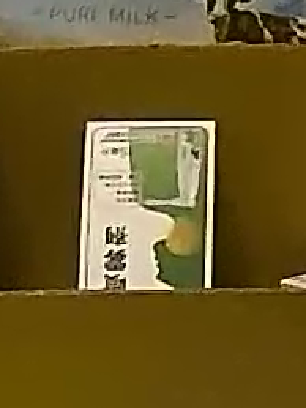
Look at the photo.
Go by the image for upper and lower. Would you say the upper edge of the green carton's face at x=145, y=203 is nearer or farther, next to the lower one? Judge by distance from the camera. Farther
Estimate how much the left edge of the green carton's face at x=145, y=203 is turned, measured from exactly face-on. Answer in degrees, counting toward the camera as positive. -1
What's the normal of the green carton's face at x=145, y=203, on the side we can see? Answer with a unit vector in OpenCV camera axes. (-0.01, -0.30, -0.95)
